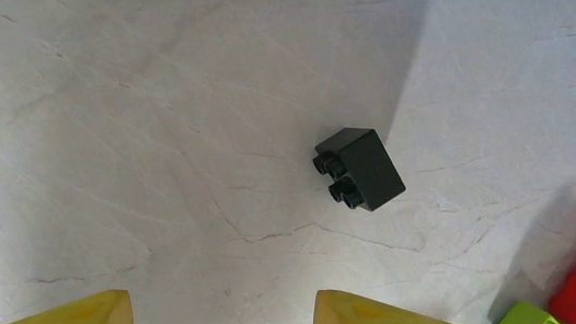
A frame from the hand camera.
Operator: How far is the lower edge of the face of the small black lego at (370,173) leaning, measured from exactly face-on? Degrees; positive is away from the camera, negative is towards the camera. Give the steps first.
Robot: Normal (right, down, forward): [0.24, 0.08, -0.97]
Result: 7
